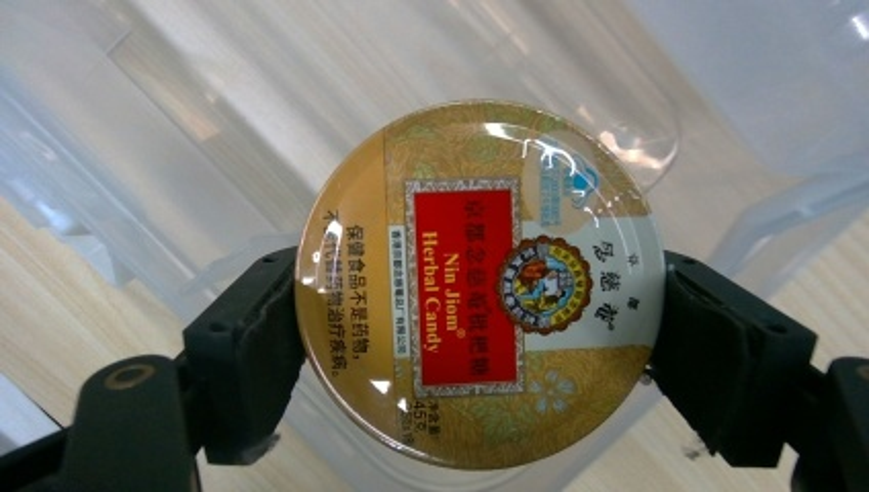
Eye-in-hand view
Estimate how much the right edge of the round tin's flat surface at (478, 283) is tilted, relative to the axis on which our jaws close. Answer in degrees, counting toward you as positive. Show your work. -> Normal (right, down, forward): (0.01, 0.04, -1.00)
Line between the fingertips: (1.00, 0.01, 0.01)
Result: 0
